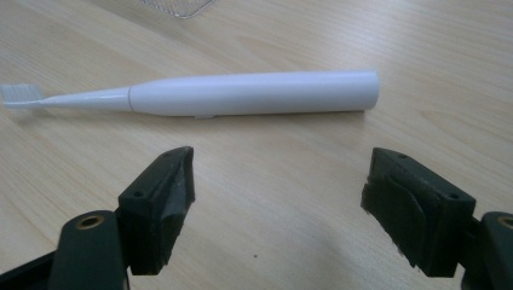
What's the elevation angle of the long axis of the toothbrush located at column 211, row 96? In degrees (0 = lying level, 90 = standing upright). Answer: 2 degrees
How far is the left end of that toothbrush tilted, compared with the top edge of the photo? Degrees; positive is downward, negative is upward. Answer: 2
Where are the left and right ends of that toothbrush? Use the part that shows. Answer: column 2, row 104 and column 379, row 90
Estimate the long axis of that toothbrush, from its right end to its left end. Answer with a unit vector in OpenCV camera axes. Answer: x=-1.00, y=0.03, z=0.04
